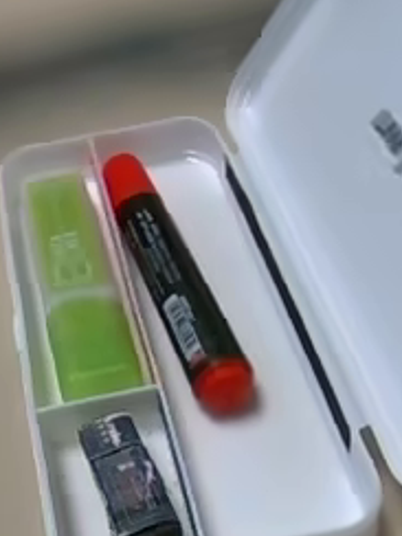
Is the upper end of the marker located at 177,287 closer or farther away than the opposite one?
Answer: farther away
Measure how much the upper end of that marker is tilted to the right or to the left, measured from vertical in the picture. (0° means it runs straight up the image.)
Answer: 26 deg to the left
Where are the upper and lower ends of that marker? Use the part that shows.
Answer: 114,156 and 237,413
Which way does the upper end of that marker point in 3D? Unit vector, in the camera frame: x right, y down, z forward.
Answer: x=-0.32, y=-0.60, z=0.73
